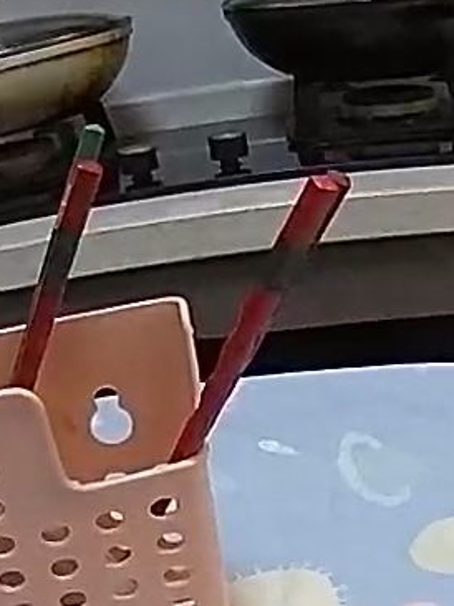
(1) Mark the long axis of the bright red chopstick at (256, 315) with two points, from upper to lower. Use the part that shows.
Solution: (336, 169) and (179, 463)
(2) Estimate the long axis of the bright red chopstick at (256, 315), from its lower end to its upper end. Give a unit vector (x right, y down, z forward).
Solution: x=0.37, y=-0.75, z=-0.55
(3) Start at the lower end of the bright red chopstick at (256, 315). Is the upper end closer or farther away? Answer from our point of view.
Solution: closer
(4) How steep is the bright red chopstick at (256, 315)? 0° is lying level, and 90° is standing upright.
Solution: 56 deg
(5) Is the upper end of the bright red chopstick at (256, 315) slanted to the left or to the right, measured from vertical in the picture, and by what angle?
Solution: 28 deg right
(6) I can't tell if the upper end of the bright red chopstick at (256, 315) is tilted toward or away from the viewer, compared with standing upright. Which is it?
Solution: toward
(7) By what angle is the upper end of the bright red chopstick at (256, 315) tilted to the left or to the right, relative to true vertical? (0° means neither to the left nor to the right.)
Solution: 30 deg right
